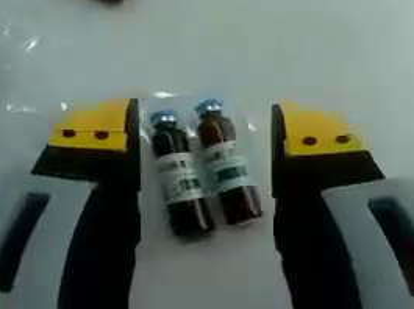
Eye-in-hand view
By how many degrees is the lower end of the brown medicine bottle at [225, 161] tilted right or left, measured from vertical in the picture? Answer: Right by 19°.
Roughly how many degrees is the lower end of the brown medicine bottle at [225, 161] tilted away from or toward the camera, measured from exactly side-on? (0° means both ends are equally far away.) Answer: Toward by 14°.
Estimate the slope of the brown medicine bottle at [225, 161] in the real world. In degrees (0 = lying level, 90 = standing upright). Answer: 1°.
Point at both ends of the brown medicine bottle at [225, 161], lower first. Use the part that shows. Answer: [246, 221] and [205, 100]
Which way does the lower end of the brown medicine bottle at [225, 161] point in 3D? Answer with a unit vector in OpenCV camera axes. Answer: (0.26, 0.93, -0.27)
